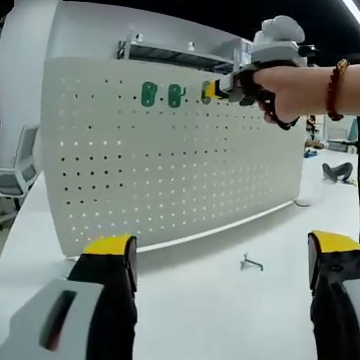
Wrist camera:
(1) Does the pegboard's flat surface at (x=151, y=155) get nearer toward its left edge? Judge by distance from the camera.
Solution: yes
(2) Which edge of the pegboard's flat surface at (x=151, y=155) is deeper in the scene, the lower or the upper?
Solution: lower
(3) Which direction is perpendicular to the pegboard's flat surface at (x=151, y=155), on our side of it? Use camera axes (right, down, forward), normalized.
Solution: [0.44, 0.27, -0.86]
